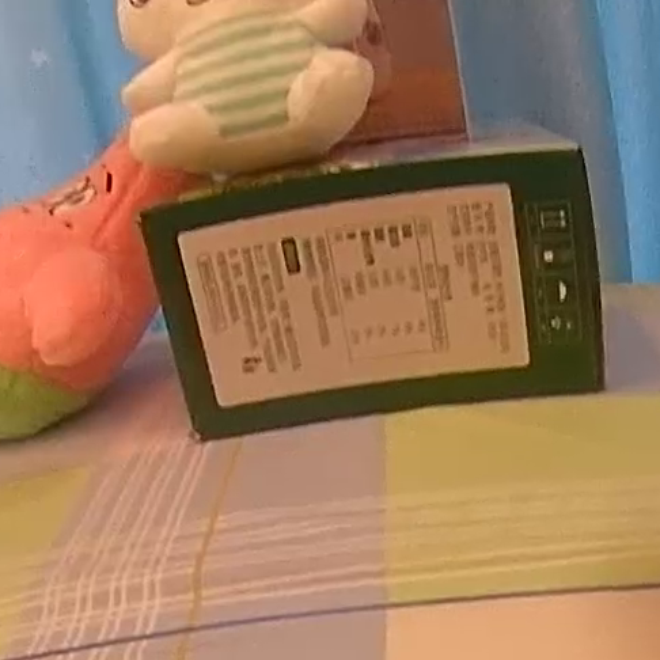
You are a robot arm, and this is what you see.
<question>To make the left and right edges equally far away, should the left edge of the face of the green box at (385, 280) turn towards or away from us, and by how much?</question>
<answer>turn it towards us by 1°</answer>
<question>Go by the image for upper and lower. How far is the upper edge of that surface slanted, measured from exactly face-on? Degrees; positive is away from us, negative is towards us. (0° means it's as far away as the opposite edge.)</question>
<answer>-11</answer>
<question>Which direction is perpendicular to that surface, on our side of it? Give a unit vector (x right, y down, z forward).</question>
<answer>x=-0.07, y=0.23, z=-0.97</answer>
